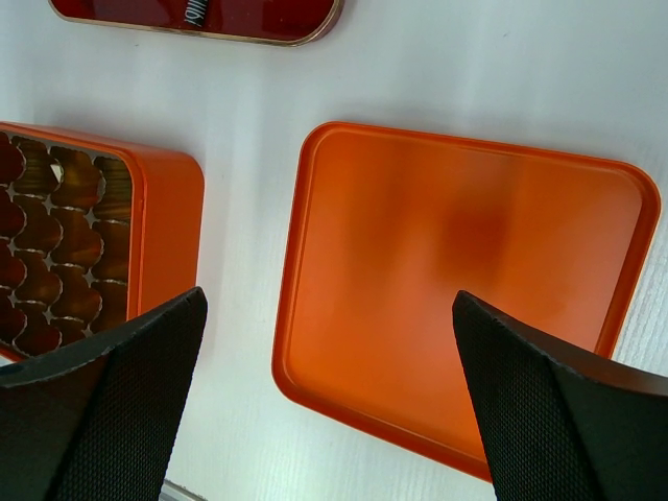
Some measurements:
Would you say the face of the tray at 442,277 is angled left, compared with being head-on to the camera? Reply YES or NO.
YES

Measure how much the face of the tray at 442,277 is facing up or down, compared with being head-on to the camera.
13° down

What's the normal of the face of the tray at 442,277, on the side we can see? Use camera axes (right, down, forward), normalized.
x=-0.40, y=0.16, z=-0.90

